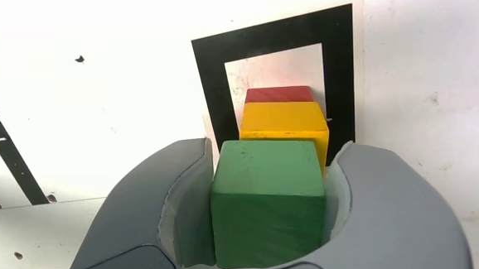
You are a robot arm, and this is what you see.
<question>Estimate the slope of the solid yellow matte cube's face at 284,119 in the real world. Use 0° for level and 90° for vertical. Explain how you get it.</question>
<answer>Normal (right, down, forward): (-0.03, -0.90, -0.42)
Up: (-0.07, 0.41, -0.91)
Result: 89 deg</answer>
